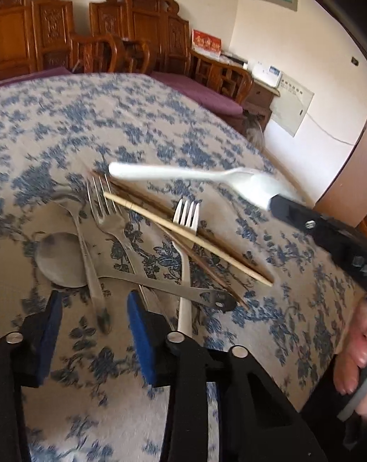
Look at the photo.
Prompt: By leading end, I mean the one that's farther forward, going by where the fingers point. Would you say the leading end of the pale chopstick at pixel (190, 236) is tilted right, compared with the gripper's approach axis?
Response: no

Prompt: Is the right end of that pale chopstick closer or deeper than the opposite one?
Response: deeper

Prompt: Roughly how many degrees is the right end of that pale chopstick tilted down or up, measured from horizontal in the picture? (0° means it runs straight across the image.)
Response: 29° down

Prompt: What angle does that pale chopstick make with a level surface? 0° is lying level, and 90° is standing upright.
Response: 4°

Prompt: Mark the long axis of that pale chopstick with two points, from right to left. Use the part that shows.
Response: (272, 285) and (103, 192)

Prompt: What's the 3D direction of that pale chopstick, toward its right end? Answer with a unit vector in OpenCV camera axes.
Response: (0.87, 0.46, 0.17)

